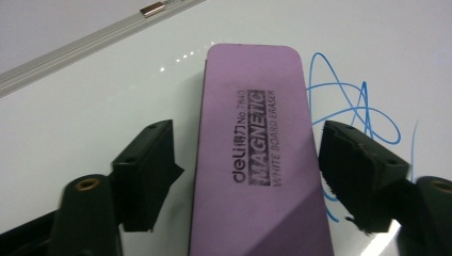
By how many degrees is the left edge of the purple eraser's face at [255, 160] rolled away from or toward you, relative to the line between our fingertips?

2 degrees toward

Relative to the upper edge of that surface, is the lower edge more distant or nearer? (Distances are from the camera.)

nearer

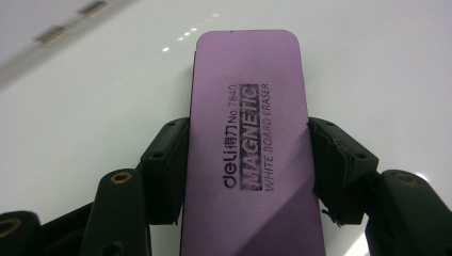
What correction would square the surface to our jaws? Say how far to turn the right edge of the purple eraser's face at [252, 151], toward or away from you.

turn it 2 degrees away from me

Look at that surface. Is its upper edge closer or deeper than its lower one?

deeper

